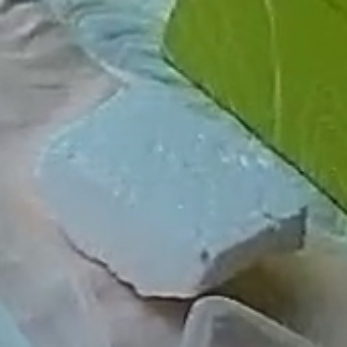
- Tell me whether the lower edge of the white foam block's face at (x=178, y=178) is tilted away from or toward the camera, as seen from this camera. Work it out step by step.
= Normal (right, down, forward): (0.32, -0.79, -0.53)
Result: toward the camera
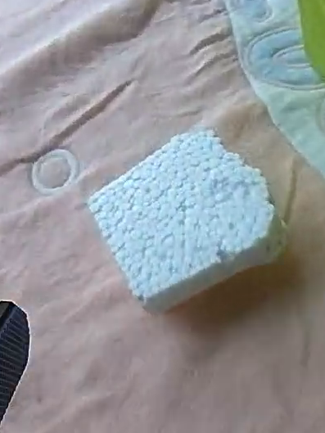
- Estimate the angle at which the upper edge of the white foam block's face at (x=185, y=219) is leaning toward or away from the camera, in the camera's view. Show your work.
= Normal (right, down, forward): (-0.30, -0.52, -0.80)
Result: 32 degrees away from the camera
